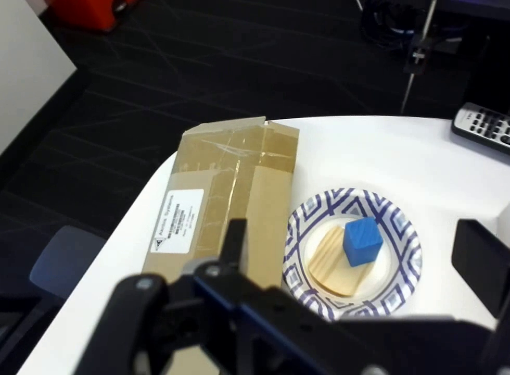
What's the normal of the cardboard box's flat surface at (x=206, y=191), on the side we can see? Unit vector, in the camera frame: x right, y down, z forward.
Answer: x=-0.37, y=-0.44, z=-0.82
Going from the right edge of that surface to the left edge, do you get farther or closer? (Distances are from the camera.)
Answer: farther
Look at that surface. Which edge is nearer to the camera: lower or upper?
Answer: the lower edge
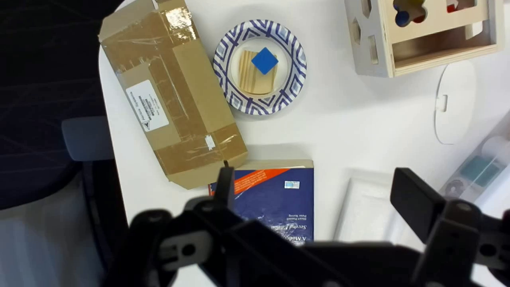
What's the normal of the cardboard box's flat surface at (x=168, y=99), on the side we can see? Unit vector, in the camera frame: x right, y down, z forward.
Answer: x=-0.23, y=0.34, z=-0.91
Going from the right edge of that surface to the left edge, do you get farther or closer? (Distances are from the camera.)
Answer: farther
